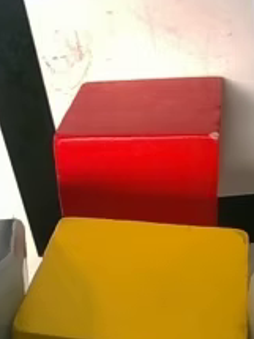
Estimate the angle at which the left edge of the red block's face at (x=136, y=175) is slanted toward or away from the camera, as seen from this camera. 9 deg away.
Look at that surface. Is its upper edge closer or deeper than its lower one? Closer.
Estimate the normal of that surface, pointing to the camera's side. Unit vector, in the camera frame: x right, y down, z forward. x=-0.15, y=0.45, z=-0.88
